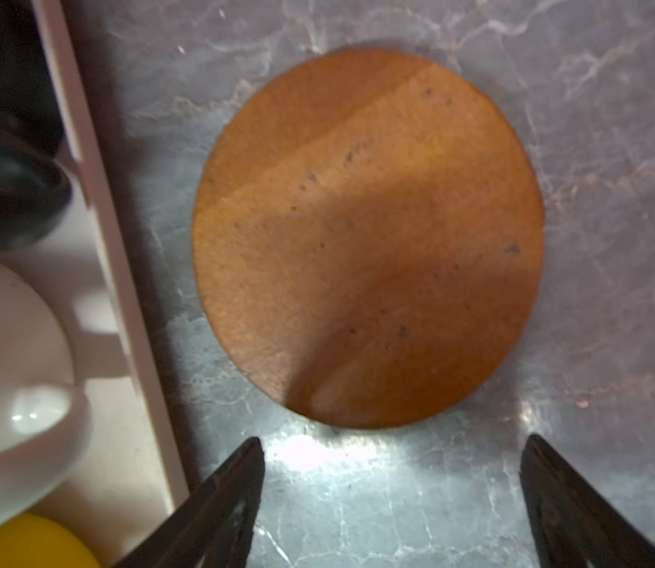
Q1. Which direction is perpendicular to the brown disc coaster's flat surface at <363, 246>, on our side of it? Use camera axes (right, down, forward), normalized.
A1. (-0.27, 0.10, -0.96)

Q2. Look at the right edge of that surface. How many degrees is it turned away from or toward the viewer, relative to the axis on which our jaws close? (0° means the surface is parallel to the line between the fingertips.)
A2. toward the viewer by 4°

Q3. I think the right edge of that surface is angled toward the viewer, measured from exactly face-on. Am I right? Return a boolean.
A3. true

